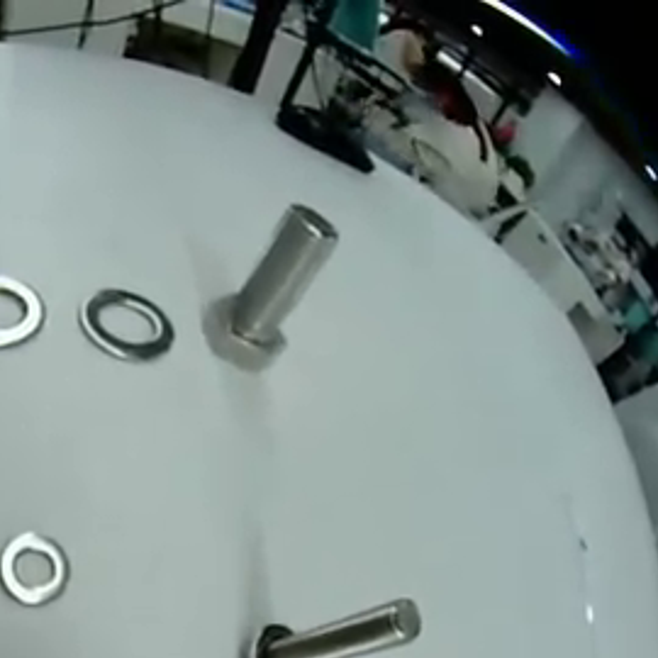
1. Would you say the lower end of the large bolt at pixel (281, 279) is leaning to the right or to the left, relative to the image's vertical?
left
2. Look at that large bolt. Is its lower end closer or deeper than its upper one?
deeper
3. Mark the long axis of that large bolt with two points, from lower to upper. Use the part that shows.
(239, 343) and (321, 215)
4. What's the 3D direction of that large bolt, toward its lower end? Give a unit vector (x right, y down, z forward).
(-0.59, 0.66, 0.46)
